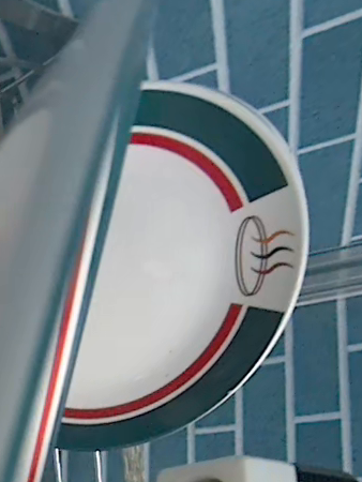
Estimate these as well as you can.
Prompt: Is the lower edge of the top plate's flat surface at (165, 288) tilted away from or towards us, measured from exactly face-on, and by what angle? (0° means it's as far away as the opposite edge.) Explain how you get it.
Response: Normal (right, down, forward): x=0.18, y=0.07, z=-0.98
Result: 7 deg away from us

